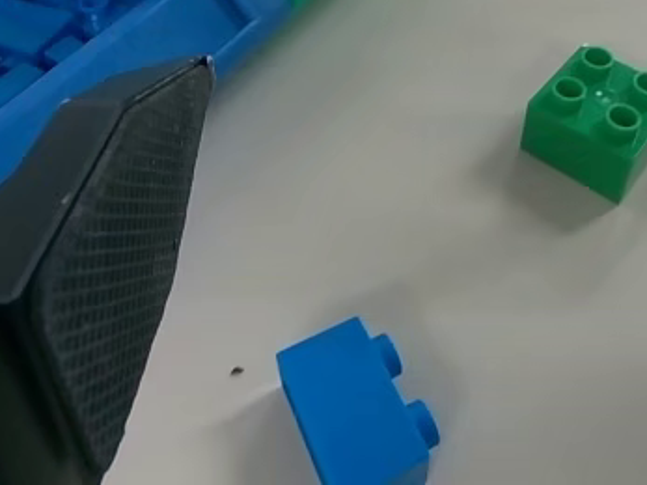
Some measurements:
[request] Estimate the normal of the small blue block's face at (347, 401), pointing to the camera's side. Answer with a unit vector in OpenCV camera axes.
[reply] x=-0.04, y=-0.51, z=-0.86
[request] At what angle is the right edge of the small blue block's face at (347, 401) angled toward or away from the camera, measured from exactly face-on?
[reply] Toward the camera by 1°
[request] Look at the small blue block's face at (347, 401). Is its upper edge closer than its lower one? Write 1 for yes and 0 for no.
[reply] 0
